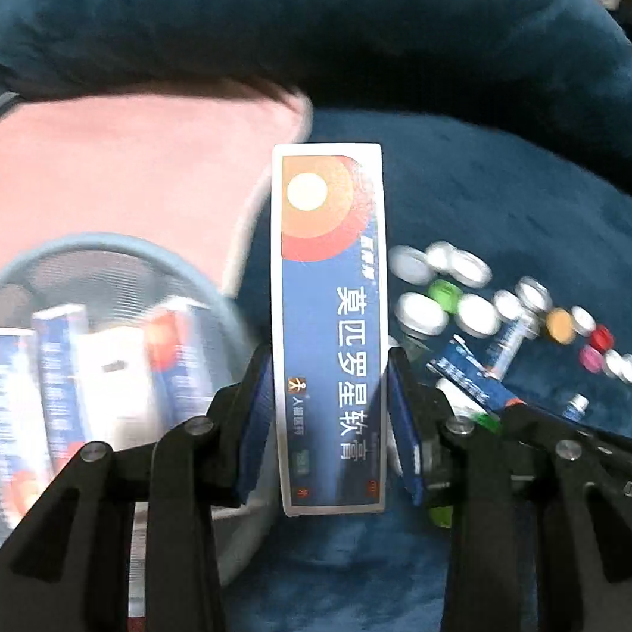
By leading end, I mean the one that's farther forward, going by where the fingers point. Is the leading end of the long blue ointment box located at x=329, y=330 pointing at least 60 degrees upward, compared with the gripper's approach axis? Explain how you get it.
Ends: upper x=331, y=142; lower x=328, y=517
Axis, lower to upper (right, down, forward): [0.01, -1.00, -0.05]
Fingers: [0.04, -0.39, 0.92]
Result: yes

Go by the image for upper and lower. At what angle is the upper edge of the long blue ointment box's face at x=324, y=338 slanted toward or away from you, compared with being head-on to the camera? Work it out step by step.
Normal (right, down, forward): [-0.02, 0.05, -1.00]
Result: toward by 6 degrees

